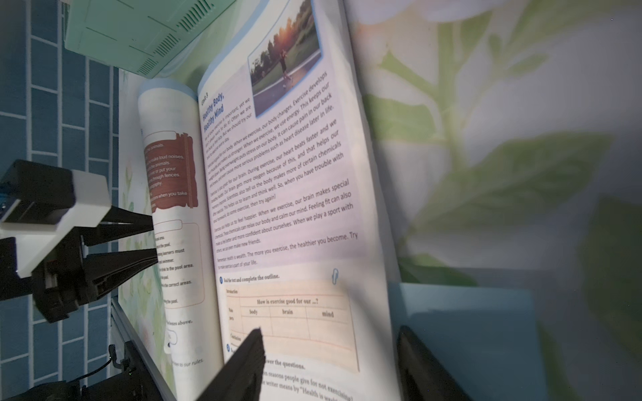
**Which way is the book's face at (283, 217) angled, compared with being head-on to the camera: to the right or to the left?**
Left

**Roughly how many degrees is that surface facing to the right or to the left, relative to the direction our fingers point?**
40° left

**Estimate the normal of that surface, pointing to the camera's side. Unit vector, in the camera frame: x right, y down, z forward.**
(-0.62, 0.00, -0.79)

